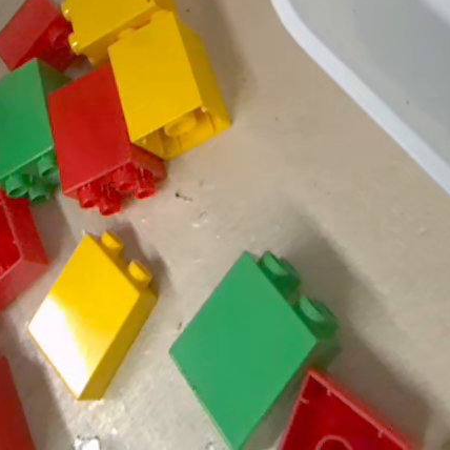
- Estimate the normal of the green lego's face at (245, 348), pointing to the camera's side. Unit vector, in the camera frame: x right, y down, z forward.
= x=-0.35, y=-0.14, z=-0.93
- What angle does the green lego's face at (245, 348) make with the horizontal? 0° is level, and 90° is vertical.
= 1°.
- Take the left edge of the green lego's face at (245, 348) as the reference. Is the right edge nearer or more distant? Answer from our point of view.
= Nearer.
